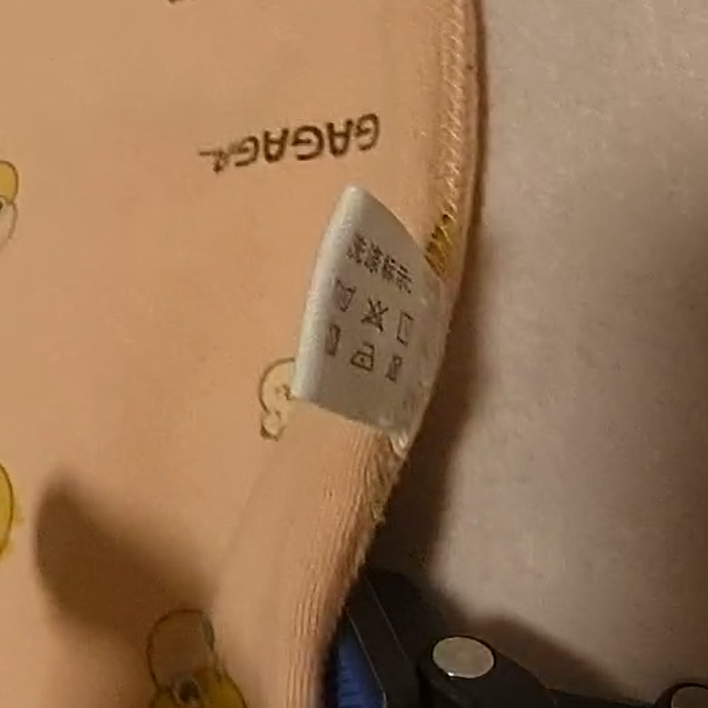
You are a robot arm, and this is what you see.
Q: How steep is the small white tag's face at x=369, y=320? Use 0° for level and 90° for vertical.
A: 88°.
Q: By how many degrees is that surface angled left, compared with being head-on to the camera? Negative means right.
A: -56
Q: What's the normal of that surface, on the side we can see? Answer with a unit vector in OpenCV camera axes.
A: (0.82, 0.10, -0.56)
